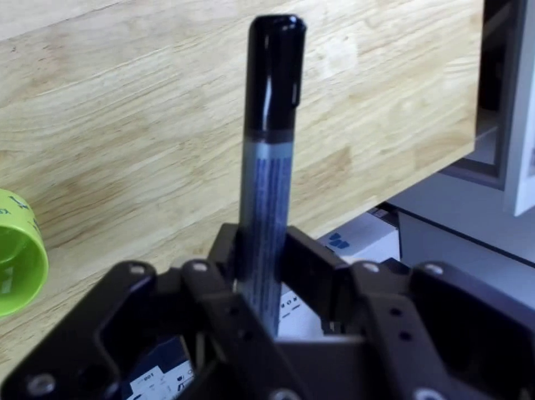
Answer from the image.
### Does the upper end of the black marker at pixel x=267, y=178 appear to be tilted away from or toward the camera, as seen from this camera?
toward

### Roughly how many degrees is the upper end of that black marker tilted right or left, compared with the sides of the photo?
right by 5°

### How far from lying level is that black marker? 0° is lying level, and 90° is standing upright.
2°

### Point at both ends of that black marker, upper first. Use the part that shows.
x=281, y=15 and x=254, y=333

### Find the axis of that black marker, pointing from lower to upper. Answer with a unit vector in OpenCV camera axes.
[0.08, -0.95, -0.30]

